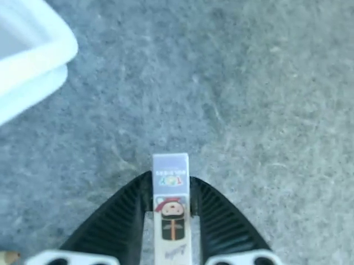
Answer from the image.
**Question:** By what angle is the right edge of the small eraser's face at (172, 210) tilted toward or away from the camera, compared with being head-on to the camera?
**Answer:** 2° toward

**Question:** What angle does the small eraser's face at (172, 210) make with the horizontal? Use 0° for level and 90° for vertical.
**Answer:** 11°

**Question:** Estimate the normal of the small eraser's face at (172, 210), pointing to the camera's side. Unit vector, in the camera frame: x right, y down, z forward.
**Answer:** (-0.02, 0.05, -1.00)

